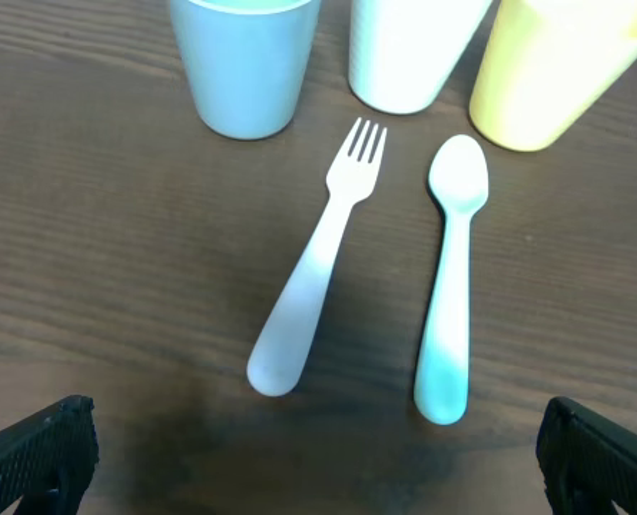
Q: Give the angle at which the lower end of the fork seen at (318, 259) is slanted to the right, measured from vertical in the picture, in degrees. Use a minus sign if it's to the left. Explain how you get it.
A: Ends: lower (265, 395); upper (372, 122)
Result: -21
